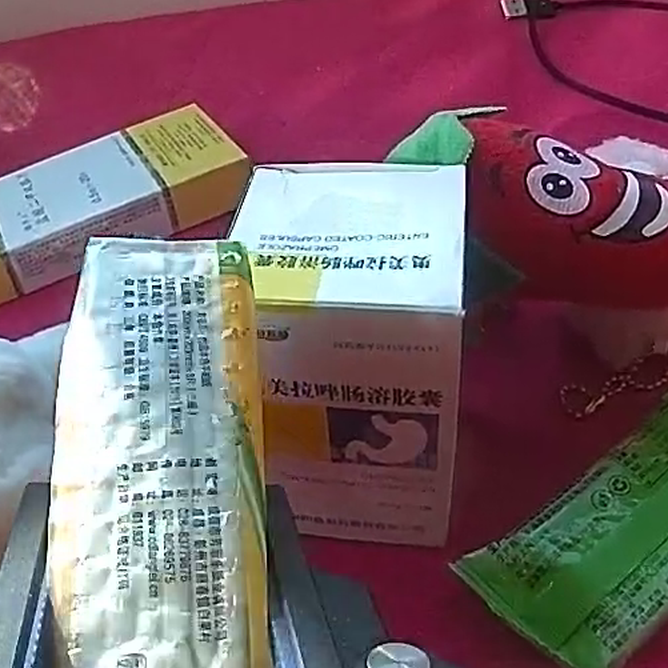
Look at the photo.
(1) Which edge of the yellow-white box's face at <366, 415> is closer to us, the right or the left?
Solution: right
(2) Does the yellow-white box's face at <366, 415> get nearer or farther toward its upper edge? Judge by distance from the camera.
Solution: nearer
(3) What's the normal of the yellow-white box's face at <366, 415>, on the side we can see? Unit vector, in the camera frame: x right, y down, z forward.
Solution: [-0.15, 0.68, -0.72]
